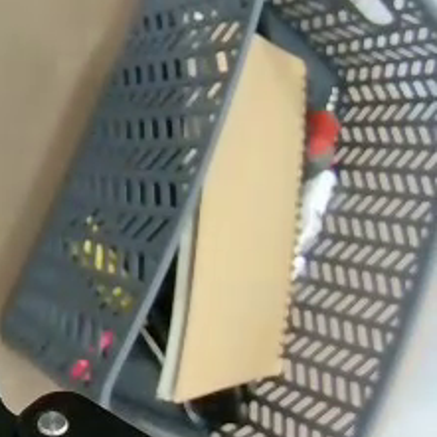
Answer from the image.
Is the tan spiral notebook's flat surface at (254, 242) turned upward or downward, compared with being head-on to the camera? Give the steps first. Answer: Normal (right, down, forward): [0.77, 0.09, -0.63]
Result: Down.
